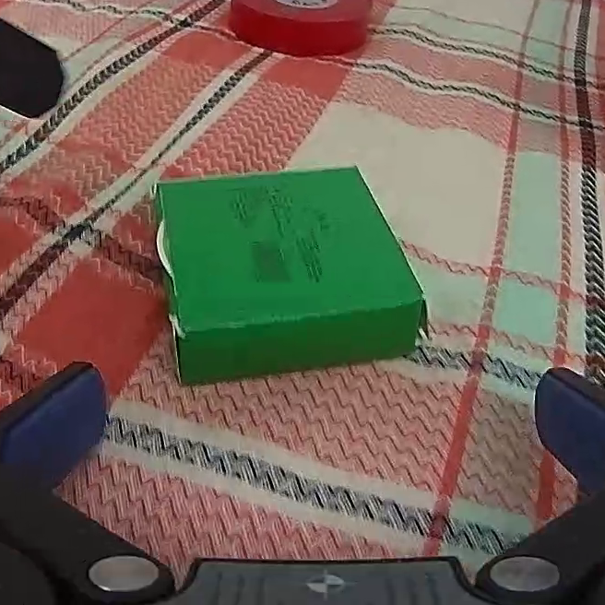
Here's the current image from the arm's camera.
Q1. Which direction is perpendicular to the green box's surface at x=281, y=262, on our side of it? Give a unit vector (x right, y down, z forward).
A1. (0.06, -0.72, -0.70)

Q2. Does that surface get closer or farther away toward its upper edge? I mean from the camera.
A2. Farther away

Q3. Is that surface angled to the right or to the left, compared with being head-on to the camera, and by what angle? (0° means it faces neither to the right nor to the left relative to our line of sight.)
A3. 4° right

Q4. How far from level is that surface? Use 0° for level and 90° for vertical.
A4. 2°

